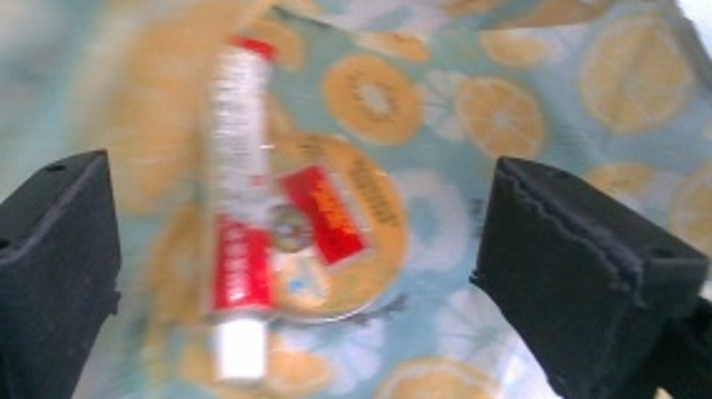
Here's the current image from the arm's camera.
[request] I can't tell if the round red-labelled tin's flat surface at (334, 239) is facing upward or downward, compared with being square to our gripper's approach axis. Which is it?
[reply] Up.
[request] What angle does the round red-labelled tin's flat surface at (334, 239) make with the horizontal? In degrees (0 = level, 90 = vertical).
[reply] 1 degree.
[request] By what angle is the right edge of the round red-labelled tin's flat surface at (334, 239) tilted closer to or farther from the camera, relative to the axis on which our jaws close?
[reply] 13 degrees farther.
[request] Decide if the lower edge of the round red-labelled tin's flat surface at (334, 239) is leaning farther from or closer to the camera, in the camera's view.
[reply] Closer.
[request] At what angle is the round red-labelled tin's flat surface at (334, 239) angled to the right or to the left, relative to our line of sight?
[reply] 21 degrees right.
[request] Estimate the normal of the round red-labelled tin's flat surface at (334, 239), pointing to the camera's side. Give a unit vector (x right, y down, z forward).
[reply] (0.37, -0.42, -0.83)
